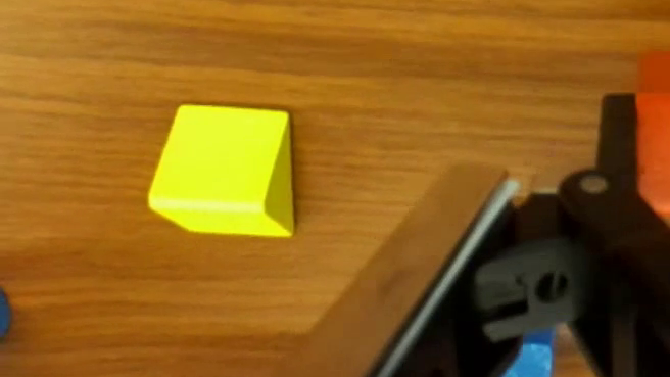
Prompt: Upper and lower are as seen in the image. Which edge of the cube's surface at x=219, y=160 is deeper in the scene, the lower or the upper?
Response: the upper edge

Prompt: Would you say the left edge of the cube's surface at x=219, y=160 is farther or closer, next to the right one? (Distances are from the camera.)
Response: farther

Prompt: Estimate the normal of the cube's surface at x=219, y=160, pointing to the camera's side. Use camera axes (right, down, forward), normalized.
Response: [-0.25, -0.32, -0.92]

